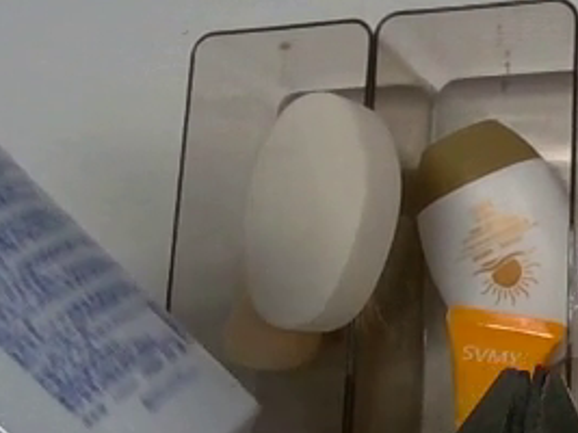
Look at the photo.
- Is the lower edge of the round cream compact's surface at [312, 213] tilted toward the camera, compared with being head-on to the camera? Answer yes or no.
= Yes
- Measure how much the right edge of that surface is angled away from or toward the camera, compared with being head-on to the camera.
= 59° toward the camera
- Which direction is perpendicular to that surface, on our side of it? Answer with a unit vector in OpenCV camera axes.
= (-0.86, -0.18, -0.48)
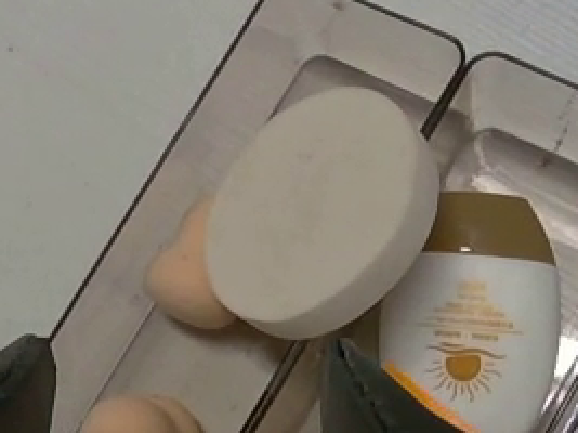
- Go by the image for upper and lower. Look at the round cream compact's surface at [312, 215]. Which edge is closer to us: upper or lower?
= The lower edge
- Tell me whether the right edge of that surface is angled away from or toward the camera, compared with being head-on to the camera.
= Toward the camera
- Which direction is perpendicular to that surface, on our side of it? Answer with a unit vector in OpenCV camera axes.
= (-0.57, -0.46, -0.68)
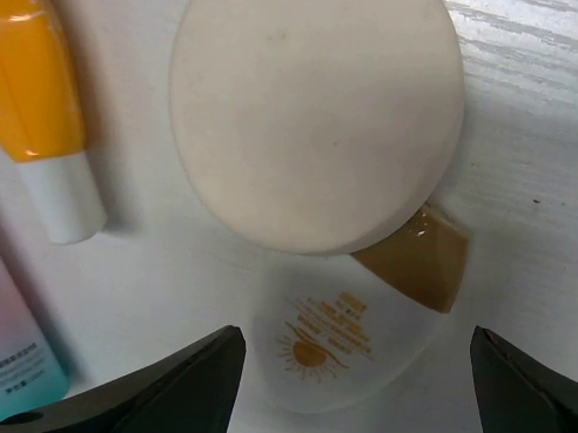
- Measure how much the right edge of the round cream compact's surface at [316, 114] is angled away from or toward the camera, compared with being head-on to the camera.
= 23° toward the camera
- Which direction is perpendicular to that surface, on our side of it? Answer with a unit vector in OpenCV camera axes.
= (-0.45, 0.02, -0.89)
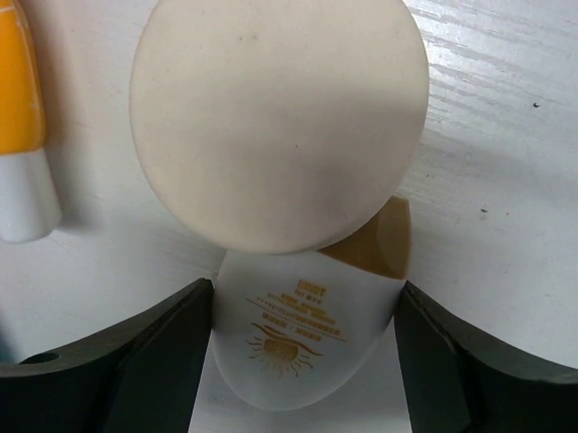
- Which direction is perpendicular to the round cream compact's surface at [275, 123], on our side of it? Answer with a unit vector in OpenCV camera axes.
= (-0.25, 0.01, -0.97)
